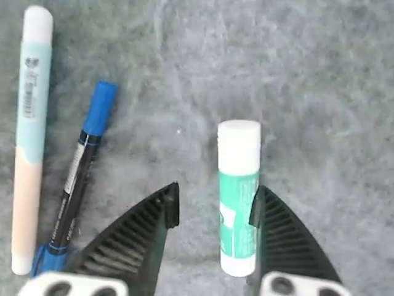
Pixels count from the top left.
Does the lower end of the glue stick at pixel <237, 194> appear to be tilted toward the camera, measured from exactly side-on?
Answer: no
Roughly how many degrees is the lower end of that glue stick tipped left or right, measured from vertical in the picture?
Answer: 1° left
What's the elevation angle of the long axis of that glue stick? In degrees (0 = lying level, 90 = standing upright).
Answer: 2°
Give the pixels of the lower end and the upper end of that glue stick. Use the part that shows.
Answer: <236, 276> and <239, 119>
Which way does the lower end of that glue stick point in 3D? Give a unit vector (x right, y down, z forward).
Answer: x=0.02, y=0.96, z=0.27
